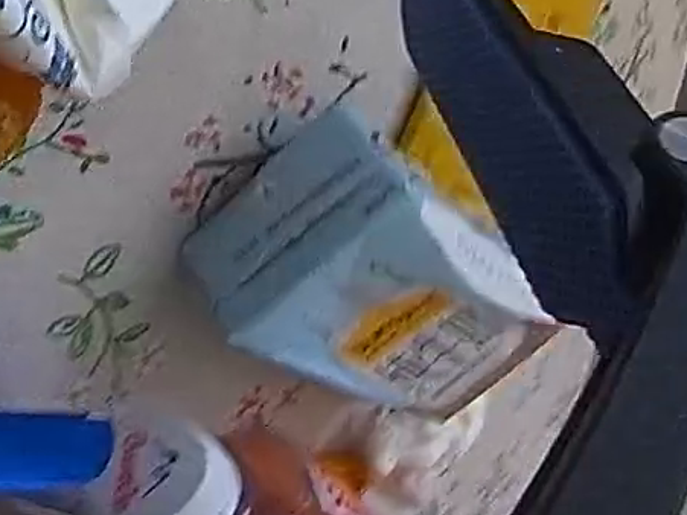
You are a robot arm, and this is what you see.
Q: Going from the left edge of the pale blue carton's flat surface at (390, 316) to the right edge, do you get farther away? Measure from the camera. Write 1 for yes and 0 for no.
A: 1
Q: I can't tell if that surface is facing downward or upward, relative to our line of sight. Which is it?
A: down
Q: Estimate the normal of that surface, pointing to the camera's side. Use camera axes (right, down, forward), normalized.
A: (0.56, 0.60, -0.56)
